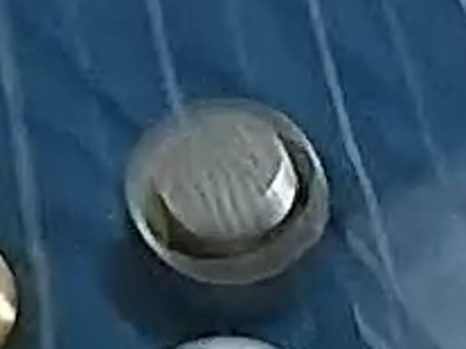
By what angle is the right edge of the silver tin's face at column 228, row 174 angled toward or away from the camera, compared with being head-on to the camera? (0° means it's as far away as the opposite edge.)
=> 1° toward
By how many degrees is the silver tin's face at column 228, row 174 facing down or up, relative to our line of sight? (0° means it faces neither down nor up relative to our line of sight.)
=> 33° up
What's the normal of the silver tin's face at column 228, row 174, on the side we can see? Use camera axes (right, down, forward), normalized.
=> (-0.01, -0.54, -0.84)
